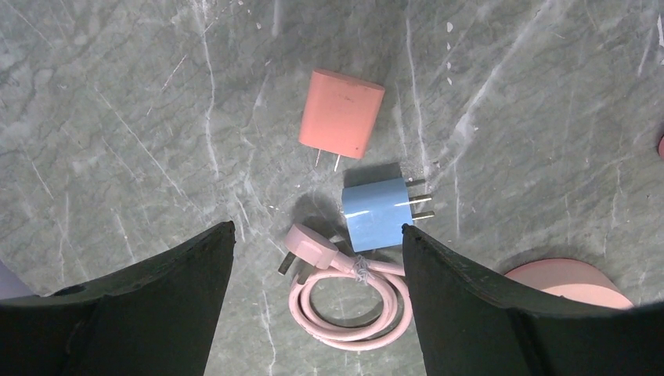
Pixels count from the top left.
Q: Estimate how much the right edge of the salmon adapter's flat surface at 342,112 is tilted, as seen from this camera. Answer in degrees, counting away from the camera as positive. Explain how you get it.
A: Normal (right, down, forward): [-0.08, 0.38, -0.92]
Result: -3
